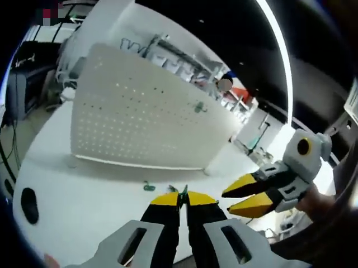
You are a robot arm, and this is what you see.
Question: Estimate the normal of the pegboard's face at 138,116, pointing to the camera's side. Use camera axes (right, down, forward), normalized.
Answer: [0.42, 0.55, -0.72]

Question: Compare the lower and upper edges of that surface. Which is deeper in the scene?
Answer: The lower edge.

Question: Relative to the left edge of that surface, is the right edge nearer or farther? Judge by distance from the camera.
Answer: Farther.

